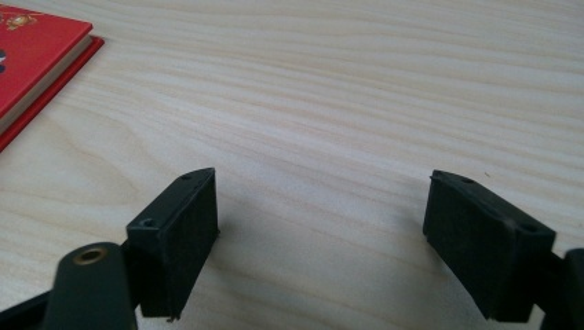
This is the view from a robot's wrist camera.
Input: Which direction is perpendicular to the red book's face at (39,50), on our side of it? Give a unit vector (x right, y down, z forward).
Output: (0.02, -0.49, -0.87)
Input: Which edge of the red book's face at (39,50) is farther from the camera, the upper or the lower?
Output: Upper
